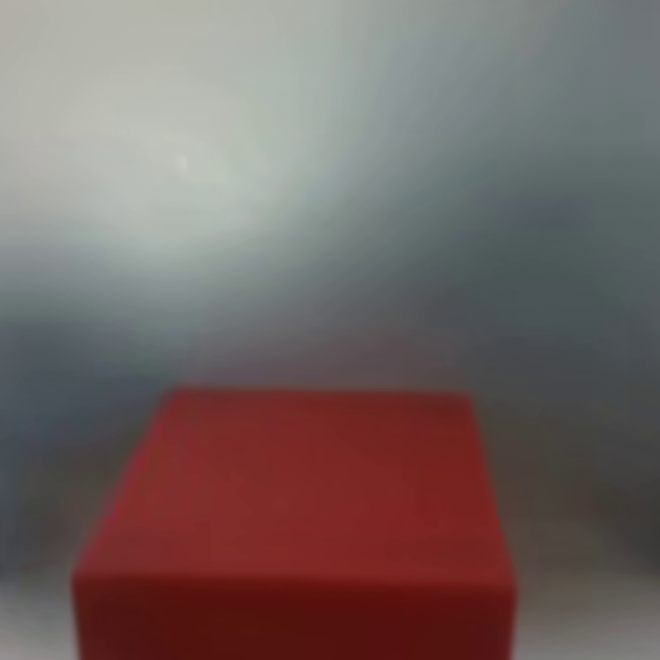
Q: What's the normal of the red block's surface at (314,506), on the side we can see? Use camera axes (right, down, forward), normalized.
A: (0.02, -0.93, -0.36)
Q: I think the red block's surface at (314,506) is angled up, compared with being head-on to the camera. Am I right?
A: yes
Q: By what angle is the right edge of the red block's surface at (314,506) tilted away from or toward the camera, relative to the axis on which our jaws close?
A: away from the camera by 1°
